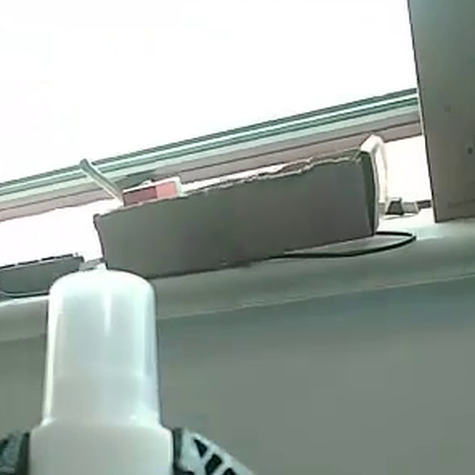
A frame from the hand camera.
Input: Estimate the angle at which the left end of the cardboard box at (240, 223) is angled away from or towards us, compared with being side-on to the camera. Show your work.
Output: Ends: left (103, 257); right (390, 186)
Axis, right to left (right, down, forward): x=-0.93, y=0.22, z=0.29
Result: 17 degrees away
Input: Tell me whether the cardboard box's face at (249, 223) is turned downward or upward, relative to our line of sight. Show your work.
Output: Normal (right, down, forward): x=-0.24, y=0.23, z=-0.94
Result: down
